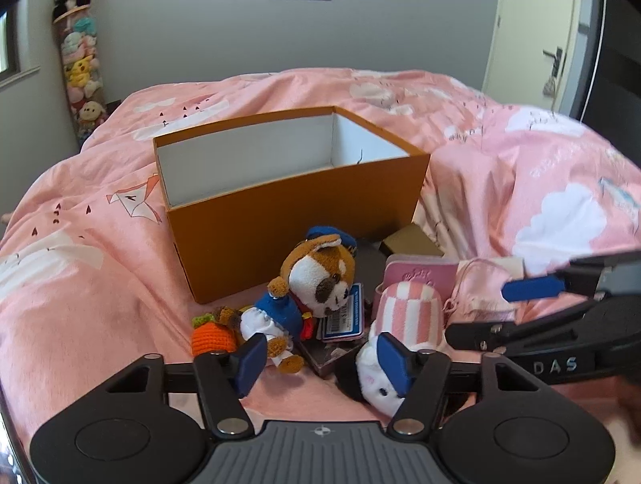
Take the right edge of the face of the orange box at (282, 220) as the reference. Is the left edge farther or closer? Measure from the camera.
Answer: closer
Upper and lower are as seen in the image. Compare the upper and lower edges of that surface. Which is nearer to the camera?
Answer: the upper edge
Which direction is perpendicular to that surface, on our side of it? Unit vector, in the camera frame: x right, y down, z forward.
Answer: (0.50, 0.57, -0.65)
